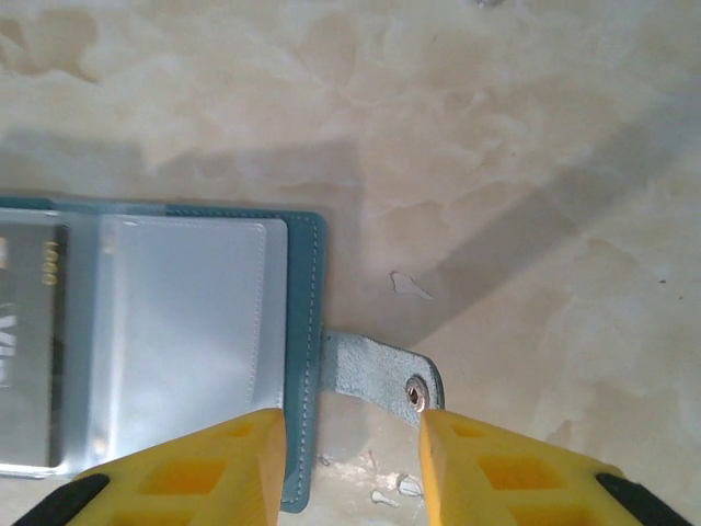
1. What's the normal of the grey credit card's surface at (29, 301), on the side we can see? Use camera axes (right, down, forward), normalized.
(-0.10, 0.00, -0.99)
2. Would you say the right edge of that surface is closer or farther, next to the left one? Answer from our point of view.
Closer
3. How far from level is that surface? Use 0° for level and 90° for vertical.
2 deg
